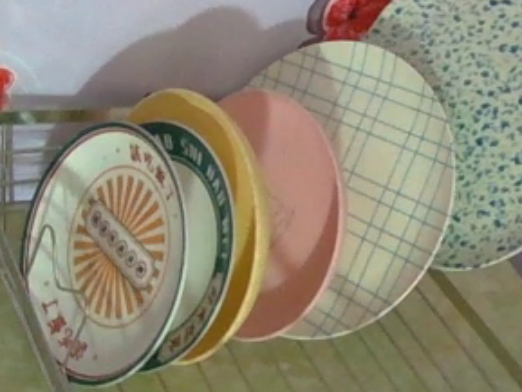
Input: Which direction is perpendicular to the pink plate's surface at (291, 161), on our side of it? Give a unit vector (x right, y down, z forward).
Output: [-0.69, 0.13, -0.71]
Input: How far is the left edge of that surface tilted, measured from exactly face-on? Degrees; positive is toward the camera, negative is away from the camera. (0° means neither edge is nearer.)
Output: -42
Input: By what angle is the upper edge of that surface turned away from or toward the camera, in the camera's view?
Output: Toward by 7°.
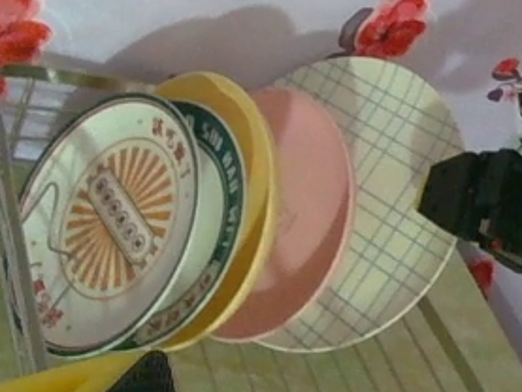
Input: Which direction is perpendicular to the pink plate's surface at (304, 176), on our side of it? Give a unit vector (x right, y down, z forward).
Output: [-0.67, -0.04, -0.74]
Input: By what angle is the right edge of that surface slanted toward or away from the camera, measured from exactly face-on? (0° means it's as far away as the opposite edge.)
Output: Toward by 39°.
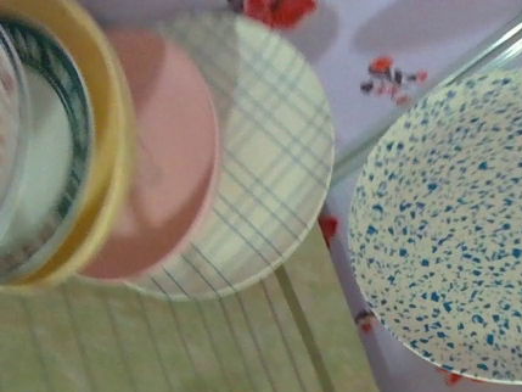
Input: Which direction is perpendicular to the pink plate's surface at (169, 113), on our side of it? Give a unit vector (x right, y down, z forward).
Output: [-0.54, -0.01, -0.84]
